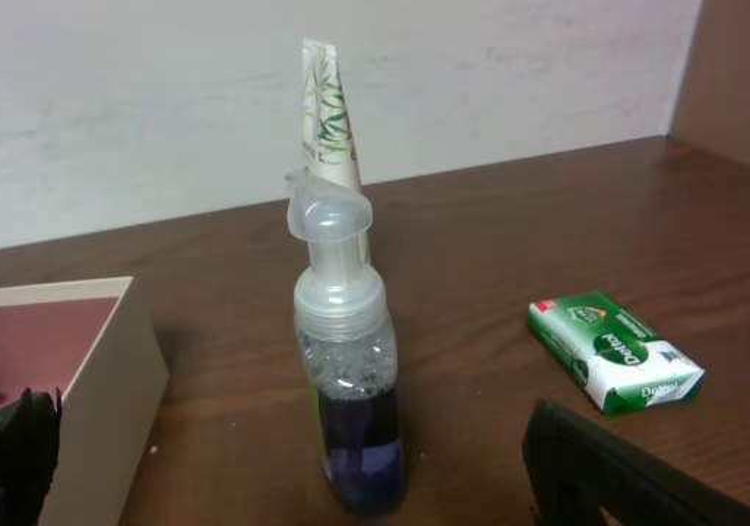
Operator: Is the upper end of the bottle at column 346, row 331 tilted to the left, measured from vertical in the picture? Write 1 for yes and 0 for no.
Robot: 1
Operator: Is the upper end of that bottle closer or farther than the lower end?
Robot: closer
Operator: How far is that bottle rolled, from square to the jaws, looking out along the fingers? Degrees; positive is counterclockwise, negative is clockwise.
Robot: 10
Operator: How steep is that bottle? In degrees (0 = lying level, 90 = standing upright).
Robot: 76 degrees
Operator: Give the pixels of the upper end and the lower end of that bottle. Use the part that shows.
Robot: column 322, row 167 and column 373, row 515
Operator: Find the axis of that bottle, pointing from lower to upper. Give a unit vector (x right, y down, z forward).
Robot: (-0.11, -0.94, -0.33)
